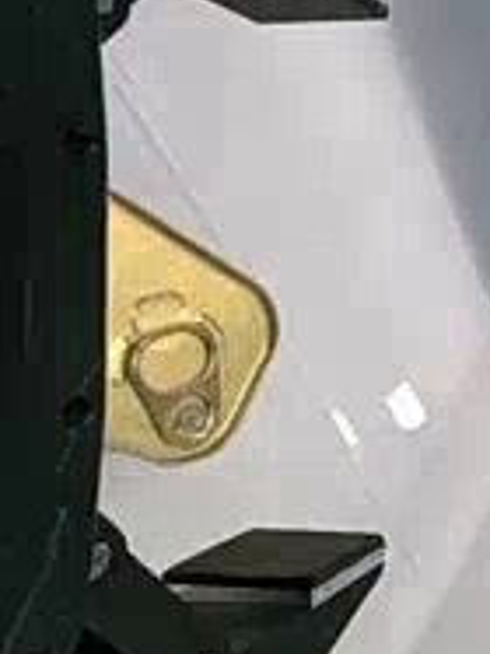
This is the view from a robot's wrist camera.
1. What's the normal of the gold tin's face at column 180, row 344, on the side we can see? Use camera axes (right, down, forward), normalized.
[0.66, 0.01, -0.75]
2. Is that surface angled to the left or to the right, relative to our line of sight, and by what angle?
to the right by 38 degrees
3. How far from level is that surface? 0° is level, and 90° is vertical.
1 degree
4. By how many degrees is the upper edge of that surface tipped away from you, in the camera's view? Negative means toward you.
-2
